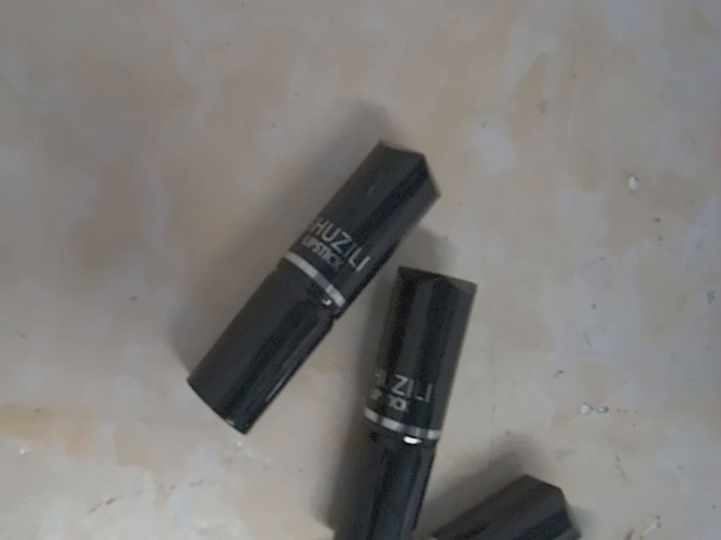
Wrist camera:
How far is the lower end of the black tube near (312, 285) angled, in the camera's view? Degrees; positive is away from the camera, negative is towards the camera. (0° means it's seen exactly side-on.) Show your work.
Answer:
Ends: lower (214, 411); upper (417, 151)
Axis, upper to lower (right, down, forward): [-0.62, 0.77, -0.18]
Result: -7
